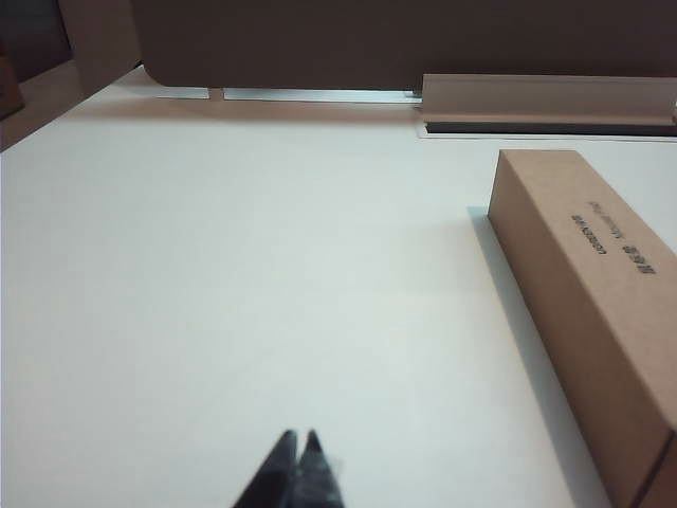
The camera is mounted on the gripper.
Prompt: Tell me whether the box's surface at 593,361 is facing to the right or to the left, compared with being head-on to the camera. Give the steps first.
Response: Normal (right, down, forward): x=-1.00, y=-0.03, z=0.05
Result: to the left

